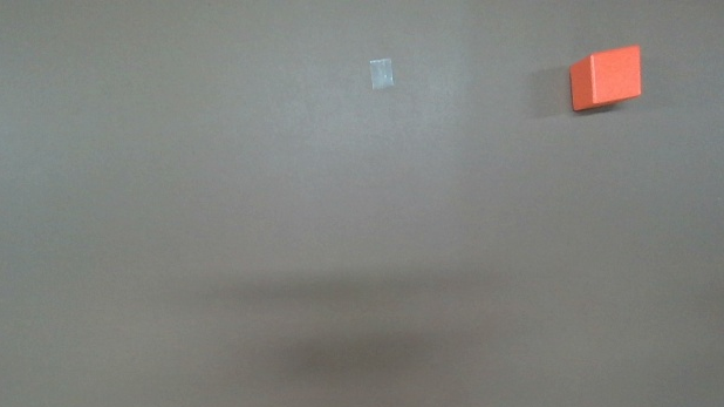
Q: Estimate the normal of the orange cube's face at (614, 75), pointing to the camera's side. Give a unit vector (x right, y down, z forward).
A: [-0.02, 0.13, -0.99]
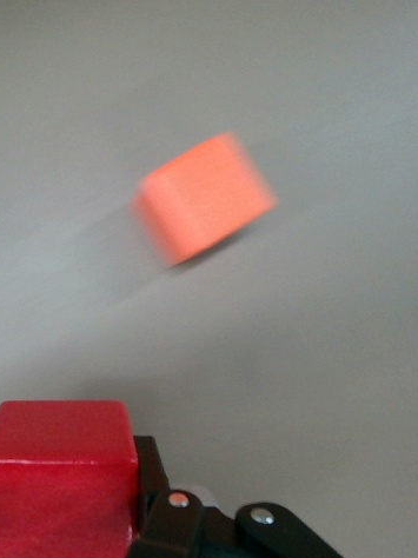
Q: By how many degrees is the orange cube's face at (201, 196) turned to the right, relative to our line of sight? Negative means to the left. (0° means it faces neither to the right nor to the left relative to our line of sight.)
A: 19
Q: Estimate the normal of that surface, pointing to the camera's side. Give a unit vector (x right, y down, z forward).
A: [0.33, 0.01, -0.94]
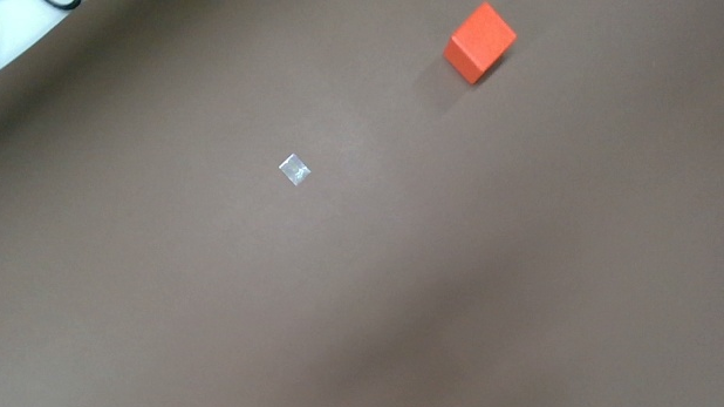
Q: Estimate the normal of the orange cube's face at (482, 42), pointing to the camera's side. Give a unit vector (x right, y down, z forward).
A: [0.05, 0.05, -1.00]
